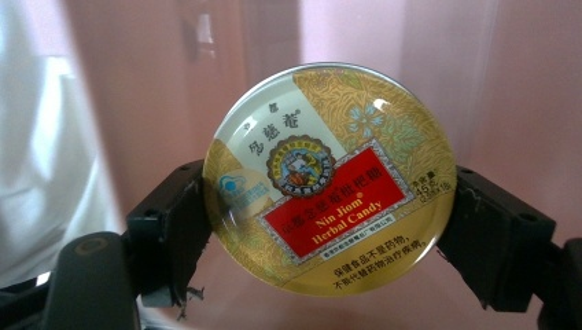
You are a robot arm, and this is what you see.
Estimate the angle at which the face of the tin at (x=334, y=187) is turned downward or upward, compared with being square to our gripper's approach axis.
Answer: 3 degrees up
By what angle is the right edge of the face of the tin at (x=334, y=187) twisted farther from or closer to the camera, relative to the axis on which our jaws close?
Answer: 4 degrees closer
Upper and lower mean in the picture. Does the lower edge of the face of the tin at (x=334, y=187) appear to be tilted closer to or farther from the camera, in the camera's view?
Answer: Farther
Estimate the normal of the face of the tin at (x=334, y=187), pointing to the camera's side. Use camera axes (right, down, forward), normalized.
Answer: (-0.06, 0.26, -0.96)
